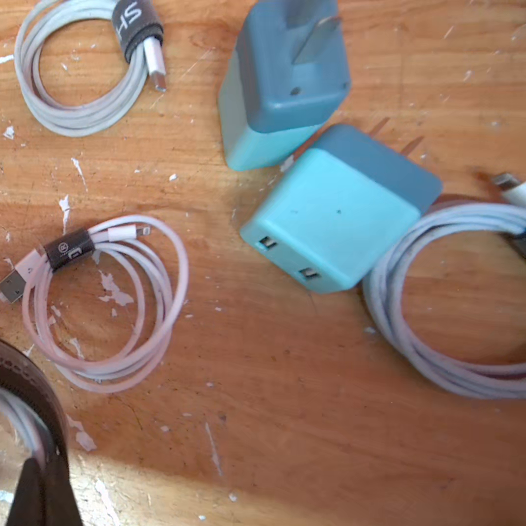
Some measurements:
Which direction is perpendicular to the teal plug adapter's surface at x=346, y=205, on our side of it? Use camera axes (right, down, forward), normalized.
[0.31, -0.16, -0.94]
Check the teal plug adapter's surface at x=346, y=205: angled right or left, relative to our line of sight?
Right.
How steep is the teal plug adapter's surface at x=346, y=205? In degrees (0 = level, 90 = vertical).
3°.
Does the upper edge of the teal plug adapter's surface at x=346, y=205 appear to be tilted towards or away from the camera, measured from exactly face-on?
Away from the camera.
